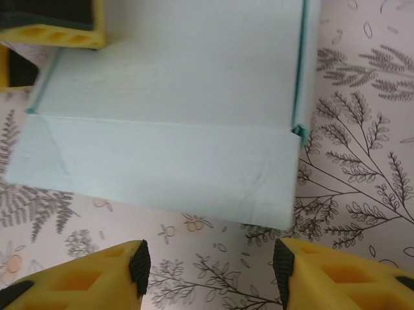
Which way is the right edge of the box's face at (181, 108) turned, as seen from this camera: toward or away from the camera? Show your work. Normal (right, down, forward): [-0.22, -0.29, -0.93]
Result: toward
